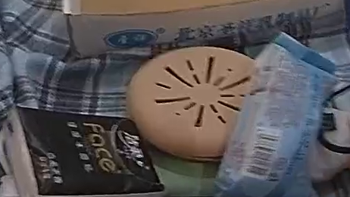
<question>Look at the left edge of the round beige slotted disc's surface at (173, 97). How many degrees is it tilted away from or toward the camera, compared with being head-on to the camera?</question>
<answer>5 degrees toward</answer>
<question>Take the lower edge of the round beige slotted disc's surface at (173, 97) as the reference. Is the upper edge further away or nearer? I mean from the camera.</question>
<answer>further away</answer>
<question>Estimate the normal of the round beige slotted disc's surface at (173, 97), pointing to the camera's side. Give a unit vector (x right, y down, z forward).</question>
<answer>x=0.06, y=-0.67, z=-0.74</answer>
